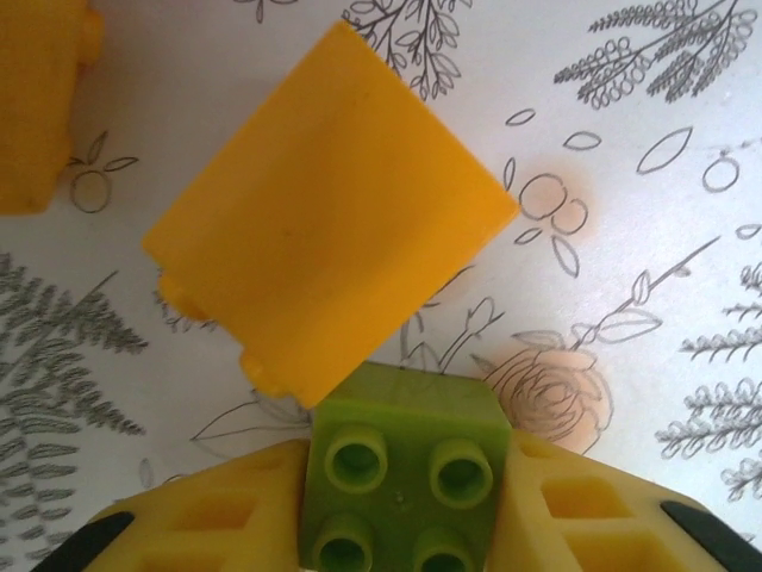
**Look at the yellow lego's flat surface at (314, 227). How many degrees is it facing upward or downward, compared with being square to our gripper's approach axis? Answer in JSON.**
{"direction": "up", "degrees": 16}

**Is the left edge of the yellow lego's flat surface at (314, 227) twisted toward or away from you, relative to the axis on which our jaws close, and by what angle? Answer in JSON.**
{"direction": "away", "degrees": 2}

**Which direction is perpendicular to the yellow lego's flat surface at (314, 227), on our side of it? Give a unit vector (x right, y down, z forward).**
(-0.06, 0.18, -0.98)

